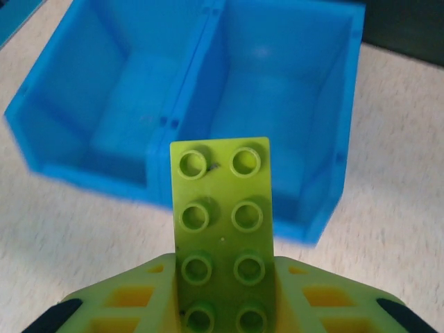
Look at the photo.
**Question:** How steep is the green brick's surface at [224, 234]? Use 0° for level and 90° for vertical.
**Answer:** 17°.

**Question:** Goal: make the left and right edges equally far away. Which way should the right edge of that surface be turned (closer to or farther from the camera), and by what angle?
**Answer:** Turn it 3° farther from the camera.

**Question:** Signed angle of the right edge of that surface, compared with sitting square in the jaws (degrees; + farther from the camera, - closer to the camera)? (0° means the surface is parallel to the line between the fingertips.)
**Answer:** -3

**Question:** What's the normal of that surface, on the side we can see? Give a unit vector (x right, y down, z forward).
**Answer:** [-0.06, -0.04, -1.00]

